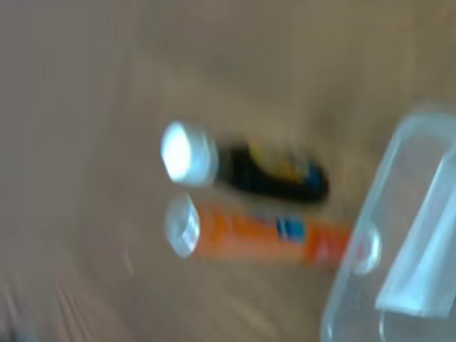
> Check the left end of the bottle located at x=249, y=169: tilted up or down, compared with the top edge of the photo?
up
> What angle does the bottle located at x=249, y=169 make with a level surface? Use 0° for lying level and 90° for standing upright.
81 degrees
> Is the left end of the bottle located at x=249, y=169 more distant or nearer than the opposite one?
nearer
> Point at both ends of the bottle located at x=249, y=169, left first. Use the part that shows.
x=159, y=153 and x=329, y=184
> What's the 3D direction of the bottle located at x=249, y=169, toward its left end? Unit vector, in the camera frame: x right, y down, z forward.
x=-0.92, y=-0.17, z=-0.37
